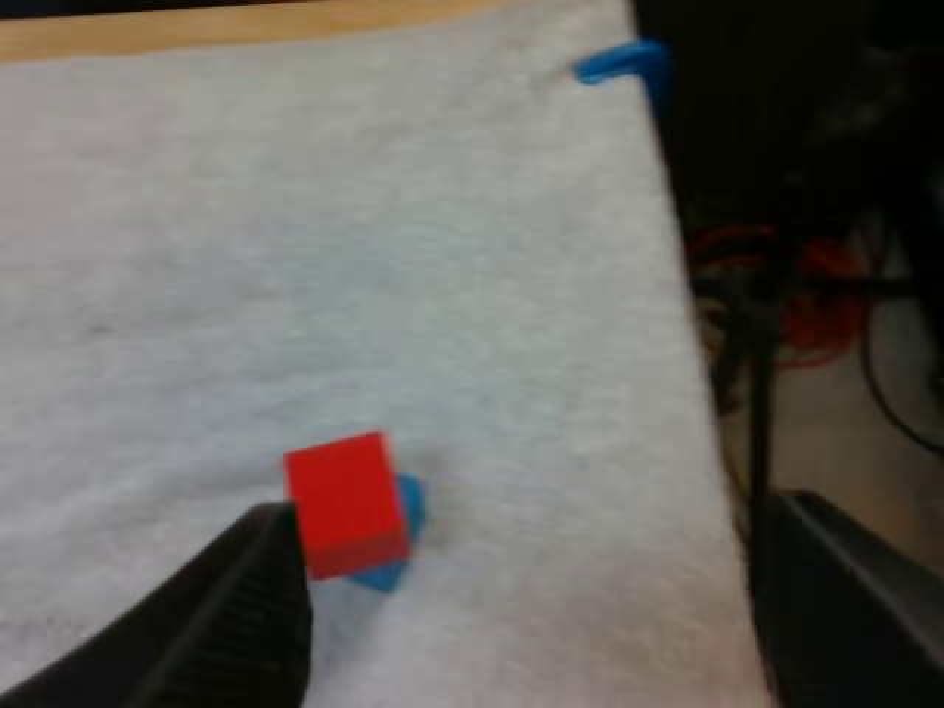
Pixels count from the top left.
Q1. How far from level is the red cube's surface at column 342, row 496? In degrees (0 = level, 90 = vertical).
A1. 0°

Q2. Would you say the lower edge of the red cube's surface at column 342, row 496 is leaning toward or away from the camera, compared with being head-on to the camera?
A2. toward the camera

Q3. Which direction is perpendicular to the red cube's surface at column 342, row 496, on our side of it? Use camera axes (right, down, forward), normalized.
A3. x=0.00, y=-0.51, z=-0.86

